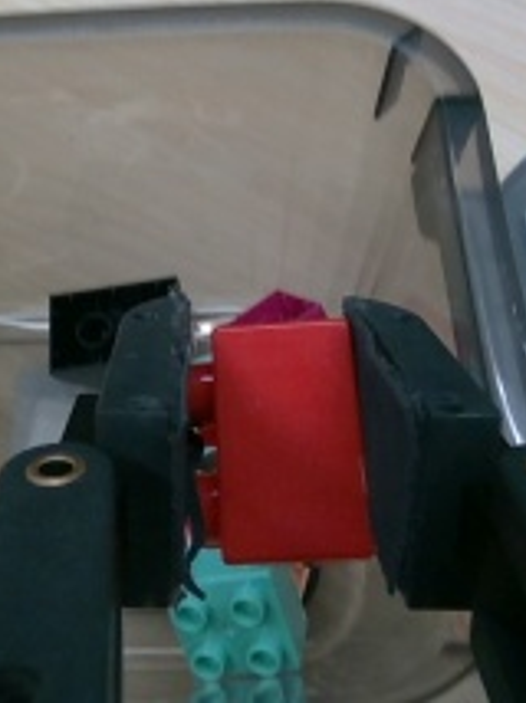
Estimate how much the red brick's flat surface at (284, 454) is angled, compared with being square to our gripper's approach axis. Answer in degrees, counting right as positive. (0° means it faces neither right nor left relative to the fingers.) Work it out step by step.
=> Normal (right, down, forward): x=0.03, y=-0.17, z=-0.98
Fingers: x=-0.08, y=-0.36, z=0.93
Result: -4
